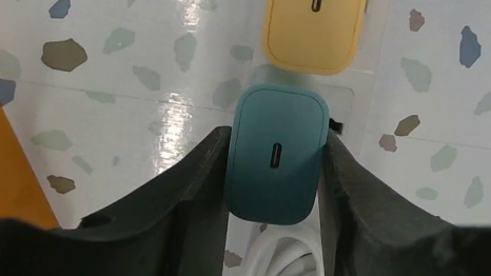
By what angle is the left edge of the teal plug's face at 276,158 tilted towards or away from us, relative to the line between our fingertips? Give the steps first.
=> Normal (right, down, forward): (-0.07, 0.26, -0.96)
Line between the fingertips: (0.99, 0.01, -0.11)
Result: towards by 2 deg
